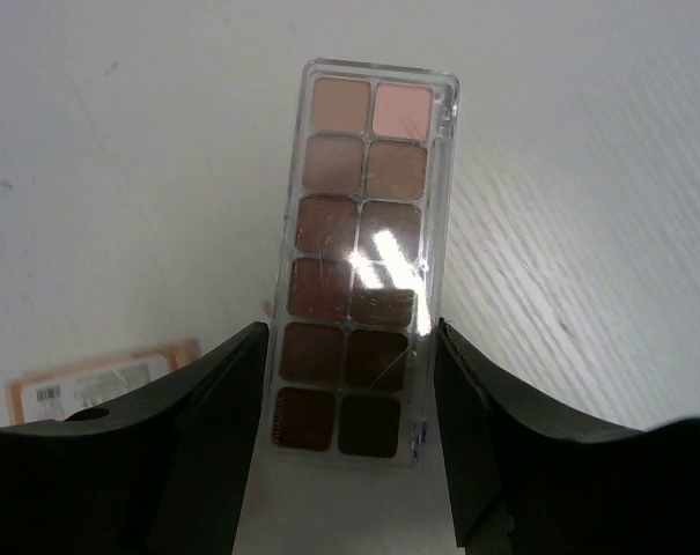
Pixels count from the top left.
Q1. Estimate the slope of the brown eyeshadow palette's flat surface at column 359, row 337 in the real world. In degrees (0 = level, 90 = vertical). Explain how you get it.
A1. Normal (right, down, forward): [-0.12, -0.10, -0.99]
Up: [-0.17, -0.06, -0.98]
Result: 4°

